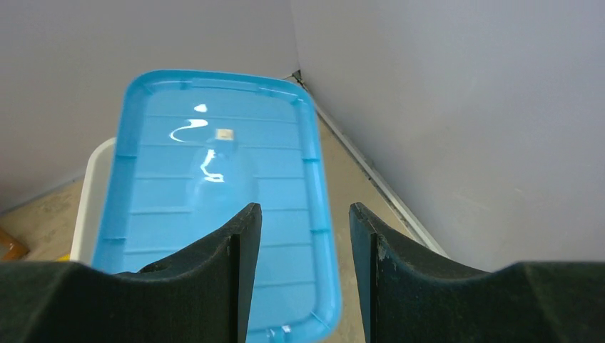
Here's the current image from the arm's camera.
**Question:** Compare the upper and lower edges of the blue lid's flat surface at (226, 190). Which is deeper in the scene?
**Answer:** upper

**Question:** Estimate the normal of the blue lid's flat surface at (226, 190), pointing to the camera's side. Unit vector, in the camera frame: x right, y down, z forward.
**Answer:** (0.15, -0.44, -0.89)

